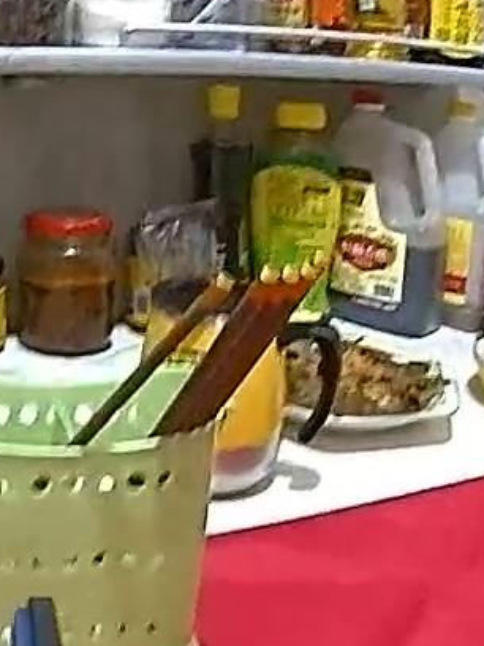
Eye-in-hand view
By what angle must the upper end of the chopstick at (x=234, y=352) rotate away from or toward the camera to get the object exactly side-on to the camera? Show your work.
Ends: upper (x=299, y=260); lower (x=168, y=444)
Axis, lower to upper (right, down, forward): x=0.44, y=-0.62, z=-0.65
Result: Turn it away from the camera by 43°
